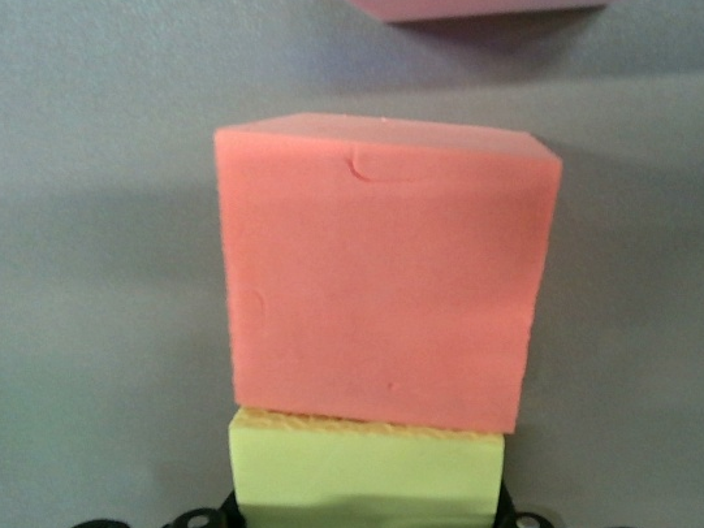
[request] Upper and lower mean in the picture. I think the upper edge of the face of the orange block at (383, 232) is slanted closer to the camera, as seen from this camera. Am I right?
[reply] Yes.
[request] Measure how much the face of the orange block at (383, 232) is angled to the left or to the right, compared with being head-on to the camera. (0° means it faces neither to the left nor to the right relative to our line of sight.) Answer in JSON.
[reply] {"direction": "left", "degrees": 7}
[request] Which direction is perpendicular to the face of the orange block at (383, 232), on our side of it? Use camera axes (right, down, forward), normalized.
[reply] [-0.18, 0.22, -0.96]
